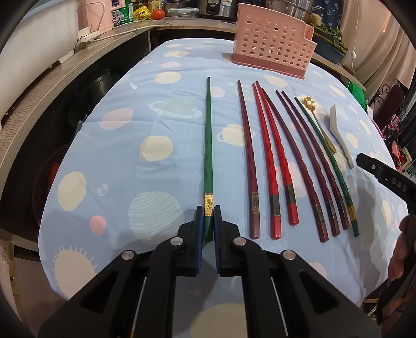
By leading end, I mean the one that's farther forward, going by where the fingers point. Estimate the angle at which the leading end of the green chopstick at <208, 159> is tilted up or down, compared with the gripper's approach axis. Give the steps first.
Ends: upper <208, 77>; lower <208, 242>
Axis, lower to upper (right, down, forward): x=0.00, y=-0.85, z=0.52
Fingers: x=-0.01, y=-0.27, z=0.96
Result: 43° up.
